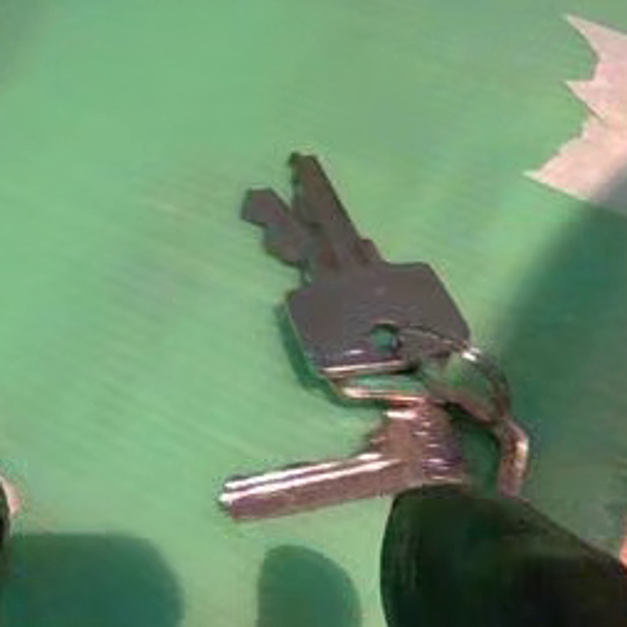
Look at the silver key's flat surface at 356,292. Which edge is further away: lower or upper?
Upper.
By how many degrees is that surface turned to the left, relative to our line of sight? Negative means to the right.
-7
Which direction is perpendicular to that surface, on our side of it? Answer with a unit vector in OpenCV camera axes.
x=0.05, y=-0.69, z=-0.72
